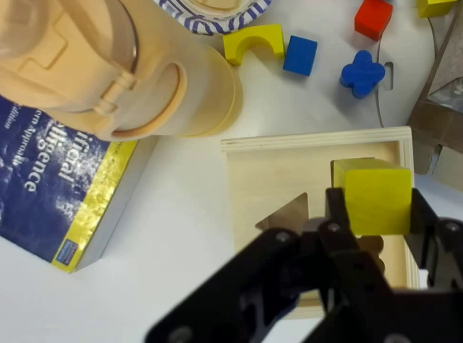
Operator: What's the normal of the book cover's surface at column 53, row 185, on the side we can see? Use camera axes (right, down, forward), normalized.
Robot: x=-0.24, y=0.05, z=-0.97
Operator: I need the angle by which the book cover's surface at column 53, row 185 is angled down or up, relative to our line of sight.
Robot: 6 deg down
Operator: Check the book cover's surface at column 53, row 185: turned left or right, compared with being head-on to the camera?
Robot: left
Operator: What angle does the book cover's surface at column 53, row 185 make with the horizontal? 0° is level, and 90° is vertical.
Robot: 1 deg
